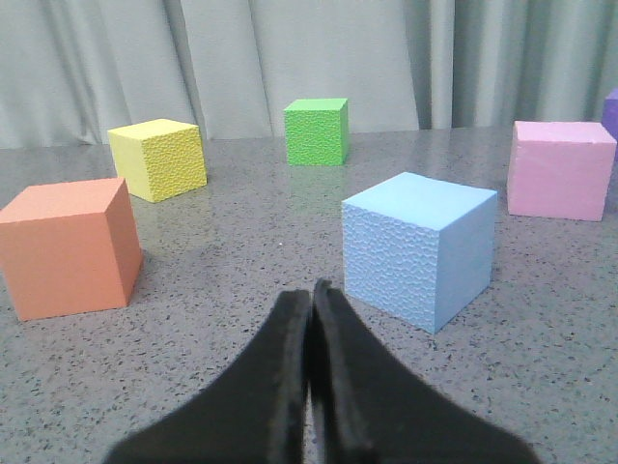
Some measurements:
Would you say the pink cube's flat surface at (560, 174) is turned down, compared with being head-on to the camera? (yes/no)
Yes.
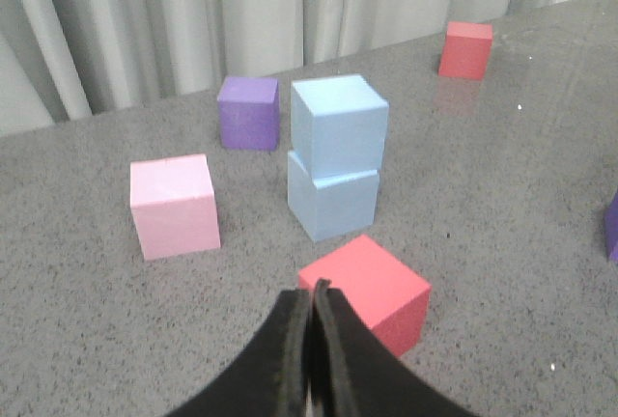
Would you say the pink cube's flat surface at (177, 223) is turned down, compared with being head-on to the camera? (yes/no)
Yes.
